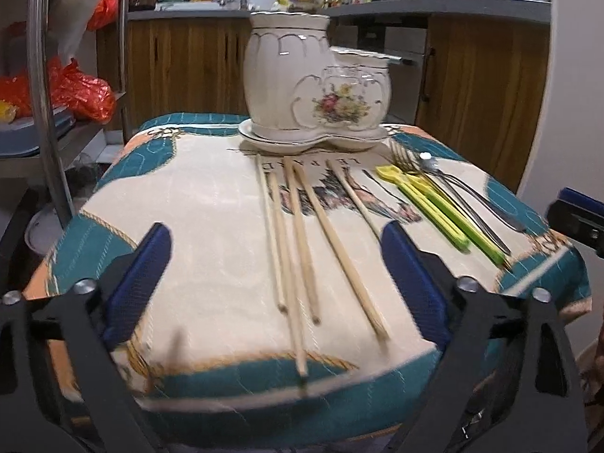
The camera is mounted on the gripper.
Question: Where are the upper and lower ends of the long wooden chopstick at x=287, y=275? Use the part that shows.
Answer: x=271, y=171 and x=304, y=377

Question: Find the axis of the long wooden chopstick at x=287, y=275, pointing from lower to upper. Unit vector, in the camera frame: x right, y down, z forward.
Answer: [-0.16, -0.60, 0.78]

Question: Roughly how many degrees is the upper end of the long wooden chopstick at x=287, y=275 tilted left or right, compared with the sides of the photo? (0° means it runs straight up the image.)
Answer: 9° left

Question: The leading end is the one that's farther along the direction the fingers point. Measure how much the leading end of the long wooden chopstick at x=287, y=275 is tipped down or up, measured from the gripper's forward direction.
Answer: 7° up

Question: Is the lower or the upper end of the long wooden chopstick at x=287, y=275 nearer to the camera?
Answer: lower

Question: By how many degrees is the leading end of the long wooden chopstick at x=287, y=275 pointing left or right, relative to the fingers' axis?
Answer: 4° left

